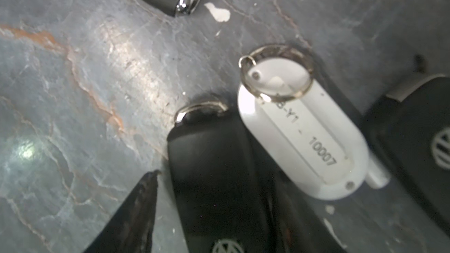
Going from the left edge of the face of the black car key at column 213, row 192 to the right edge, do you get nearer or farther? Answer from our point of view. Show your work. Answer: Normal (right, down, forward): [-0.13, 0.30, -0.94]
Result: nearer
